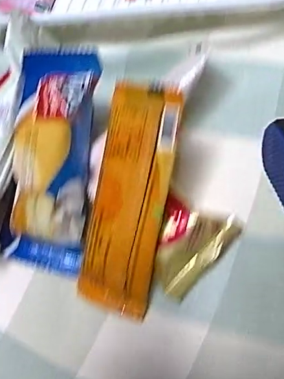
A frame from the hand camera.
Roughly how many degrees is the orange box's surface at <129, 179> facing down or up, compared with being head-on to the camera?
down by 3 degrees
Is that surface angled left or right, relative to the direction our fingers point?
left
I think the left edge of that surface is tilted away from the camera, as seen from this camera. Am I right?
yes
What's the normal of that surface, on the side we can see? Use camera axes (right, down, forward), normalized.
(-0.35, 0.07, -0.93)
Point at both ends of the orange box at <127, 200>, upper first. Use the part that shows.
<145, 82> and <107, 316>
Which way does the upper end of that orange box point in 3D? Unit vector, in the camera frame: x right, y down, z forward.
(0.15, -0.98, -0.14)
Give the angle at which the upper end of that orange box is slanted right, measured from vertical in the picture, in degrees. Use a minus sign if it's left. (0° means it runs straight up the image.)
9
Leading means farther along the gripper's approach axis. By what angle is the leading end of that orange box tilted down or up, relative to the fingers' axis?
up by 59 degrees
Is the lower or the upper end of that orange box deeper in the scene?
lower
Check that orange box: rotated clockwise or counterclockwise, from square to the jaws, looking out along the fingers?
clockwise
